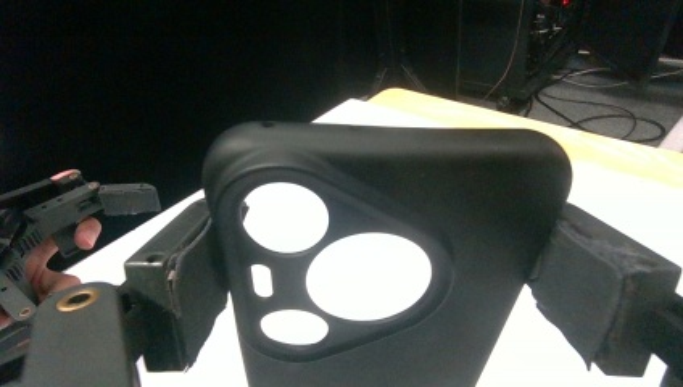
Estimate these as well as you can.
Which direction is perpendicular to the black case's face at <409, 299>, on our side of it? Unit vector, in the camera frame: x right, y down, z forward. x=0.02, y=0.44, z=-0.90
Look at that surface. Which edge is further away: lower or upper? Lower.
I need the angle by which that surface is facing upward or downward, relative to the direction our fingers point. Down by 8°.
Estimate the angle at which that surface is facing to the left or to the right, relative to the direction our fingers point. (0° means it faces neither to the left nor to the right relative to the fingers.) Right by 1°.
